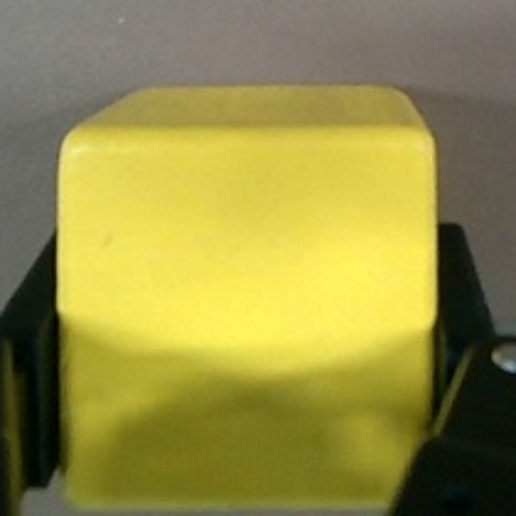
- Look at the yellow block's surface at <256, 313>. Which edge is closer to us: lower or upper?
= upper
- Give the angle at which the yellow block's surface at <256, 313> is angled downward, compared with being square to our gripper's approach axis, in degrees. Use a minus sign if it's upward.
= -9
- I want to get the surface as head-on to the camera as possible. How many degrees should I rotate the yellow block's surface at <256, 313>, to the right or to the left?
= turn it right by 5°
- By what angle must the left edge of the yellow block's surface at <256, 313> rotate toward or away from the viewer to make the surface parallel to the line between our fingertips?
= turn it toward the viewer by 1°
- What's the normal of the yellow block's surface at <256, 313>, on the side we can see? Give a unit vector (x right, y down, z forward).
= [-0.08, 0.28, -0.96]
